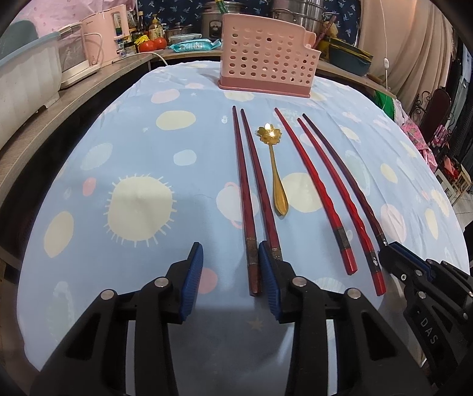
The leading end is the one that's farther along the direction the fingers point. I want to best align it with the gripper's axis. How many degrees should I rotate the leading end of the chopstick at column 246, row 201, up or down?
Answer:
turn it down by 38 degrees
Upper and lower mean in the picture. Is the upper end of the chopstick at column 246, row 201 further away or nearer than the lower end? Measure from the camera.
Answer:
further away
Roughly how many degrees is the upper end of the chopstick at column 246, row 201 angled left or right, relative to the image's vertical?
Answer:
left by 7 degrees
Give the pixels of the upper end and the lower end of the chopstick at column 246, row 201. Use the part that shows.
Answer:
column 233, row 106 and column 256, row 296
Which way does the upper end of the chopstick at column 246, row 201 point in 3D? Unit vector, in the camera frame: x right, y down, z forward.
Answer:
(-0.07, -0.81, 0.59)
